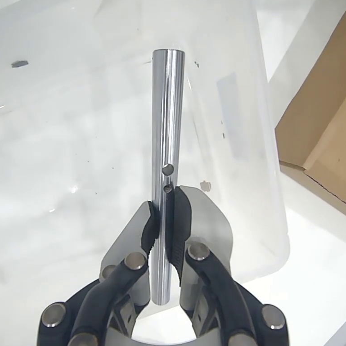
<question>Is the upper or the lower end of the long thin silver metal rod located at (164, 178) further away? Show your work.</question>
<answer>Ends: upper (168, 49); lower (158, 304)
Axis, lower to upper (right, down, forward): [0.05, -0.98, -0.19]
Result: lower</answer>
